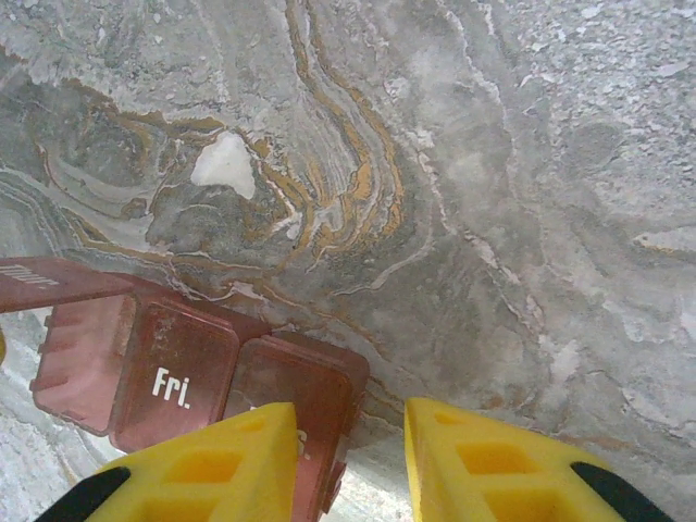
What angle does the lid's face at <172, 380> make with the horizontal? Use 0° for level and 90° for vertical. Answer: 1 degree.
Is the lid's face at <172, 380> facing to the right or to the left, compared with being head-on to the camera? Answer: Left.
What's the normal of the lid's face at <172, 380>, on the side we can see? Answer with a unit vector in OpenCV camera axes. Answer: [-0.24, -0.01, -0.97]
